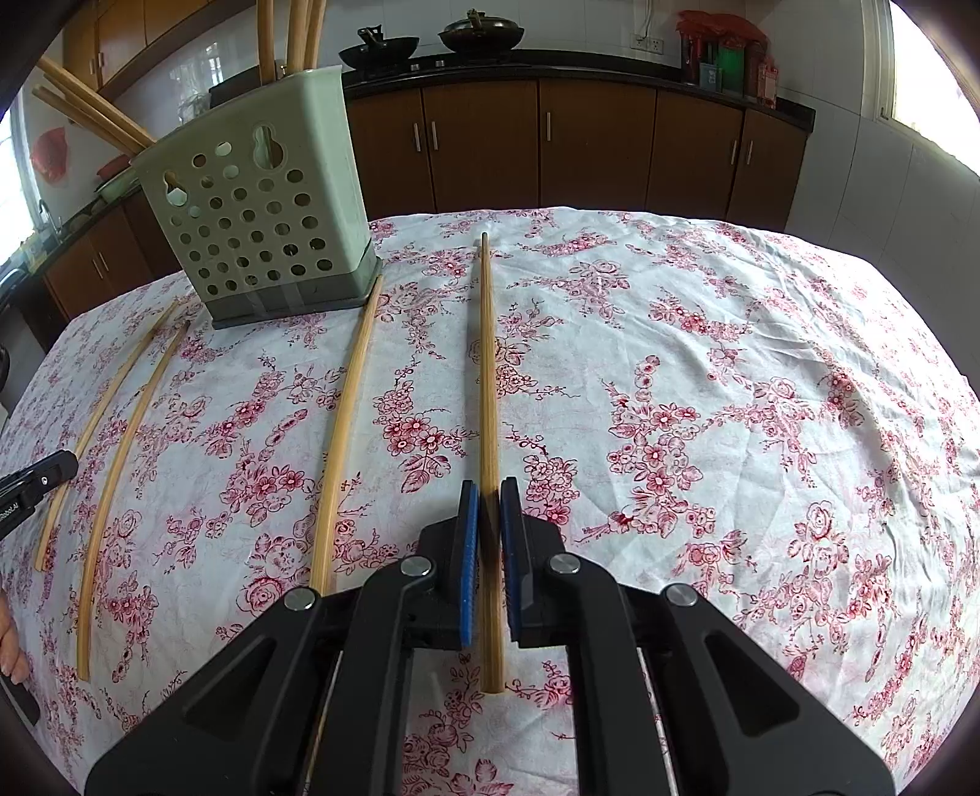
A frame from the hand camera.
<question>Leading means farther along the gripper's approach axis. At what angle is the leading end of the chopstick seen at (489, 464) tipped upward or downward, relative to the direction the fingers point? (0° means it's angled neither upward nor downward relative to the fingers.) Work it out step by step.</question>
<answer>Ends: upper (486, 232); lower (492, 693)
Axis, lower to upper (right, down, forward): (-0.01, -0.75, 0.66)
Fingers: (0.00, -0.26, 0.97)
Result: up by 34°</answer>
